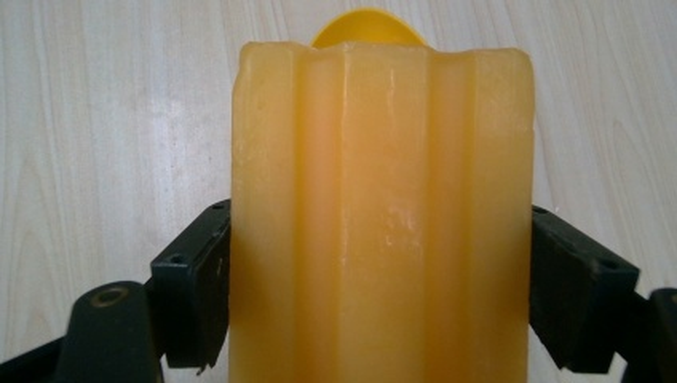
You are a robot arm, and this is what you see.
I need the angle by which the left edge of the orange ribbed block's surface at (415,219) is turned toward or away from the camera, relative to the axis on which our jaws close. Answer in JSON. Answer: {"direction": "toward", "degrees": 4}
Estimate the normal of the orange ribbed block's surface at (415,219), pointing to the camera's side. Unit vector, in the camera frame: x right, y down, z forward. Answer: x=0.07, y=0.02, z=-1.00
